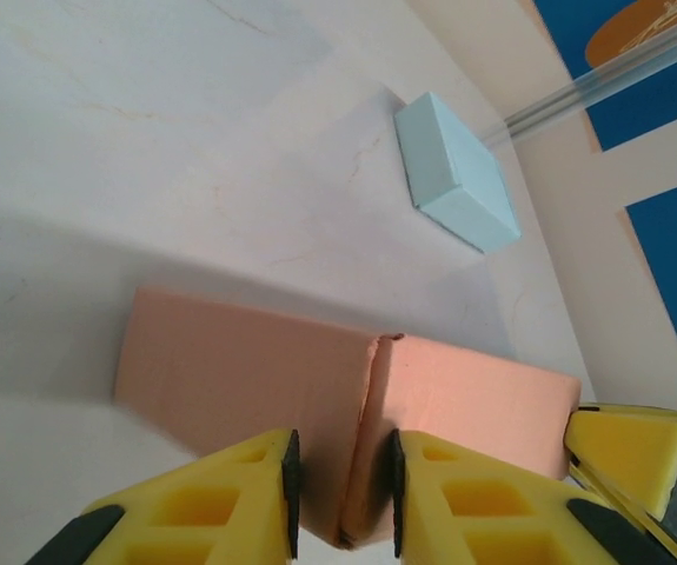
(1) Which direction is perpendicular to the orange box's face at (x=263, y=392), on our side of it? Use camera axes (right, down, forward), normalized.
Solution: [-0.66, -0.21, -0.72]
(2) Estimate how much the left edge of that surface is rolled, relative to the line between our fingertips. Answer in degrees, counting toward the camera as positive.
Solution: -40
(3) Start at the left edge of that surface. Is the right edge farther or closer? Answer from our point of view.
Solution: closer
